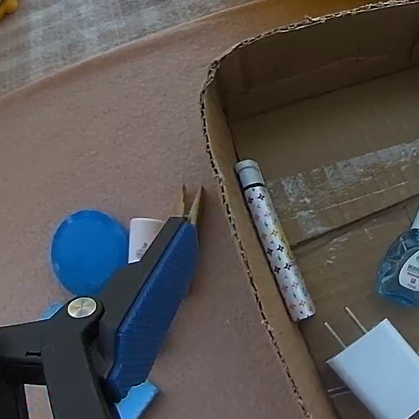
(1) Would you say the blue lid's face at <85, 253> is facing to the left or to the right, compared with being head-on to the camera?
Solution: Left.
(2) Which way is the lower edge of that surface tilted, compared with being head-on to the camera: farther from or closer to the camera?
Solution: Closer.
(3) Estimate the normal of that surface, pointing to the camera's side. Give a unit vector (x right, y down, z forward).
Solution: [-0.19, -0.24, -0.95]
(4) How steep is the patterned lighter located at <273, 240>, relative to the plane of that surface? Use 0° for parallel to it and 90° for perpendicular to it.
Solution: 2 degrees.
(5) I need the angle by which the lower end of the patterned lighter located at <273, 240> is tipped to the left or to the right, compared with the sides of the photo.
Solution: Right by 21 degrees.
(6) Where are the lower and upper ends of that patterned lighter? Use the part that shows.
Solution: <305, 320> and <243, 159>
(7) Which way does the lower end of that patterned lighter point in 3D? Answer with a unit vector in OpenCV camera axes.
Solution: [0.29, 0.92, -0.25]
